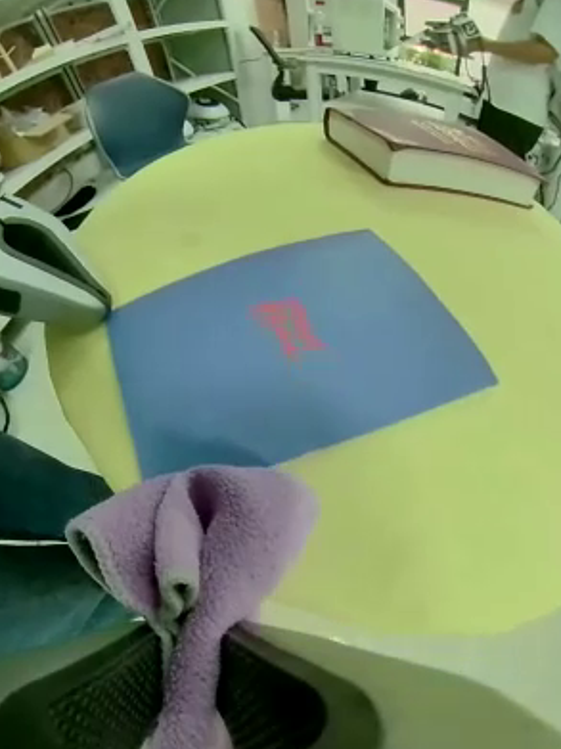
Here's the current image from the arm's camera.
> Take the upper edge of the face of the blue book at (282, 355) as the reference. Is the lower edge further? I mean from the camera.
No
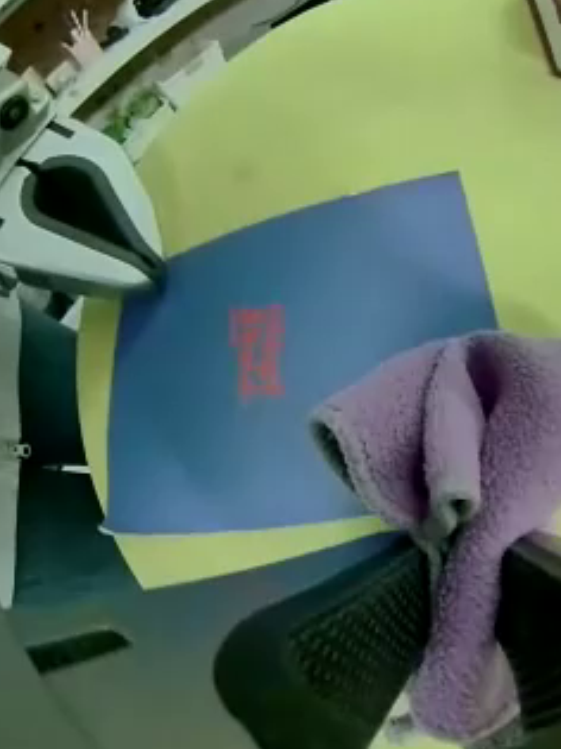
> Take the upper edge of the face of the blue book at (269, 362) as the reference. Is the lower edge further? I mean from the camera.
No
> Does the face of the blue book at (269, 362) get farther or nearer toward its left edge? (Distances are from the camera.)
Farther
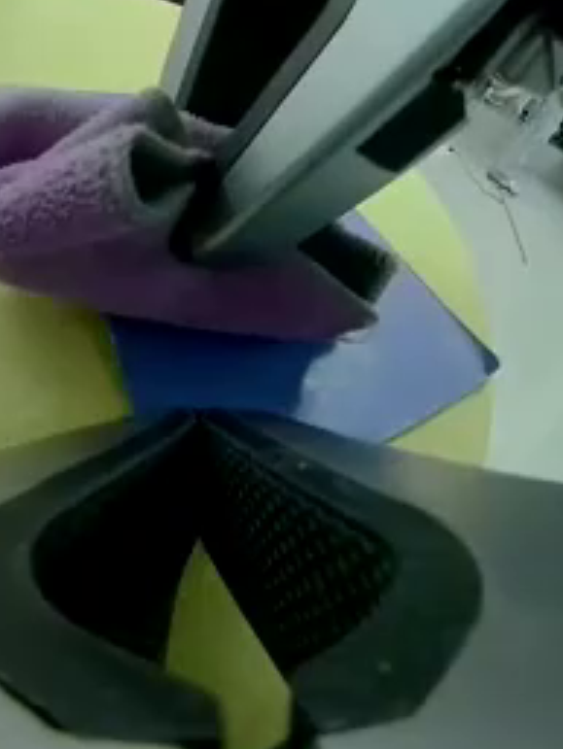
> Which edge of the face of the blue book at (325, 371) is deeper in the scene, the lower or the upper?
The upper edge
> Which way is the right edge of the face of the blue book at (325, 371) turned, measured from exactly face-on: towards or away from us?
Away from us
